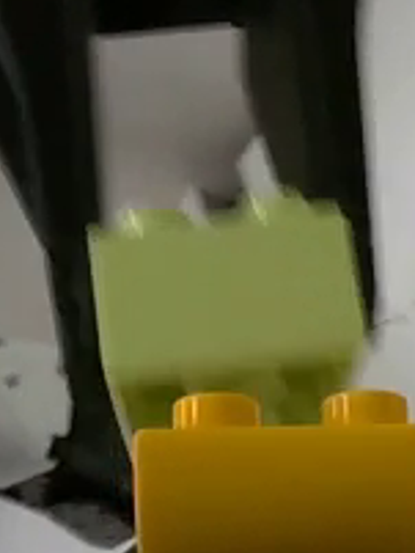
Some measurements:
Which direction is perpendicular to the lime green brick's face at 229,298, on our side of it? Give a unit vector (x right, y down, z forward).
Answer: (-0.01, -0.41, -0.91)
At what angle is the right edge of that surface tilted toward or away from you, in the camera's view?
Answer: 0 degrees
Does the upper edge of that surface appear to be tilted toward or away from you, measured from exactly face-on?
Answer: away from me
